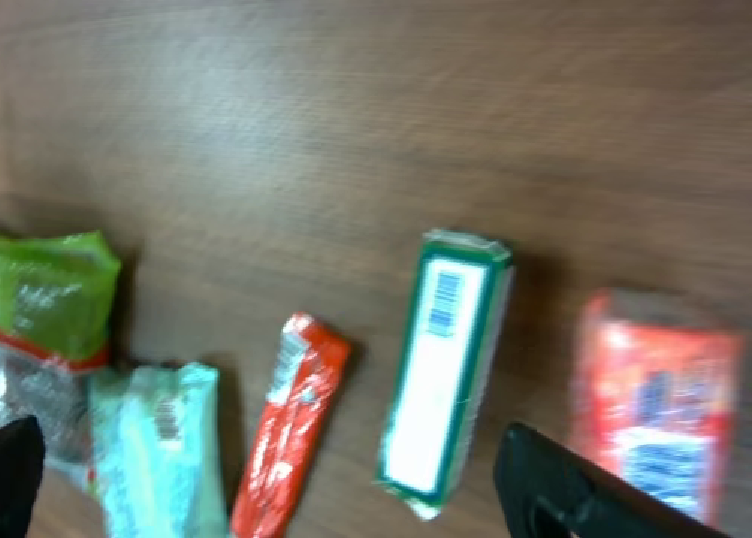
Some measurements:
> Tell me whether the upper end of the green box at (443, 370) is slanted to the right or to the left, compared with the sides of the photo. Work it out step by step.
Ends: upper (472, 235); lower (411, 513)
Result: Right.
